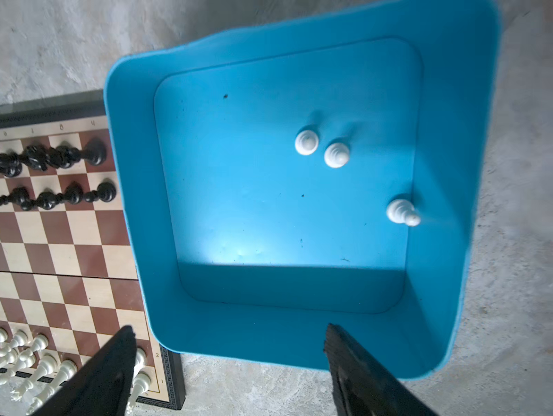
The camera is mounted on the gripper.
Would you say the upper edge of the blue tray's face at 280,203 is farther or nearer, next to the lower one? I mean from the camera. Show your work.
Normal (right, down, forward): (-0.03, 0.27, -0.96)
Result: nearer
